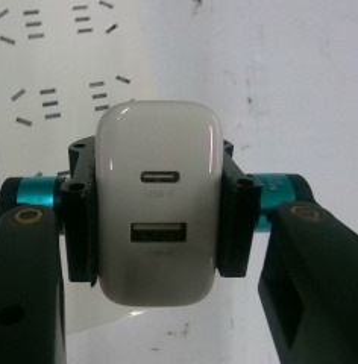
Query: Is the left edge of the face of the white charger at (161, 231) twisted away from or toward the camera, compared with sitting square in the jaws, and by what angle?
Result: Away by 2°
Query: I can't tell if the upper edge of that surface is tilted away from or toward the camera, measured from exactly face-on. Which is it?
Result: Toward
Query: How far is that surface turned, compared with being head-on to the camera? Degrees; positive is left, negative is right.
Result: -5
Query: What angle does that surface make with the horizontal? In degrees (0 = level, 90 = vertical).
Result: 20°
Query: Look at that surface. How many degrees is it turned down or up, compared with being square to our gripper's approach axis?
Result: Up by 9°
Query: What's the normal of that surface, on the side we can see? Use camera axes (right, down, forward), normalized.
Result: (0.14, 0.16, -0.98)
